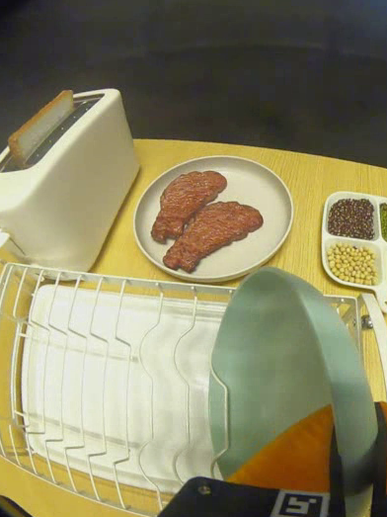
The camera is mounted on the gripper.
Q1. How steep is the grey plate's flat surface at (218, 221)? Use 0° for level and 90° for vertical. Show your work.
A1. Normal (right, down, forward): x=-0.12, y=-0.51, z=-0.85
Up: x=-0.14, y=-0.50, z=-0.86
Result: 1 deg

